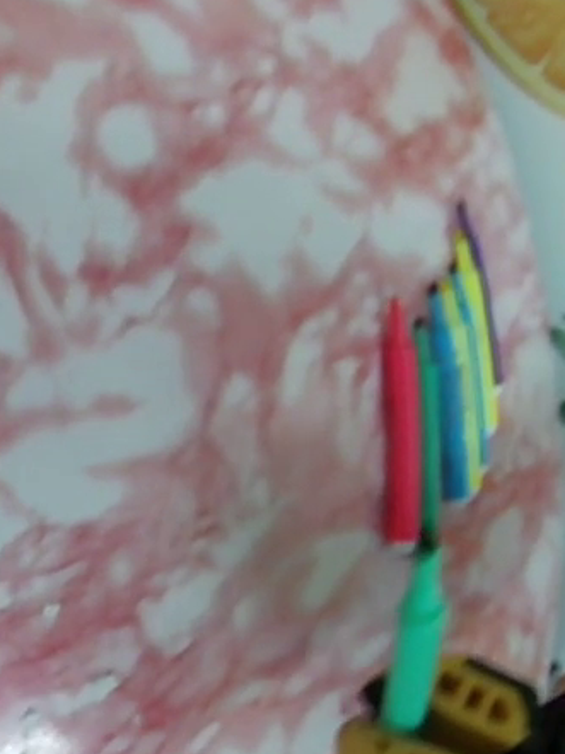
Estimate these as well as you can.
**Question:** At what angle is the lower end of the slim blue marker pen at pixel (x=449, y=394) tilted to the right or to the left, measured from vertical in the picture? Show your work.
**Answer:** Ends: lower (x=457, y=502); upper (x=432, y=287)
Result: 7 deg right.

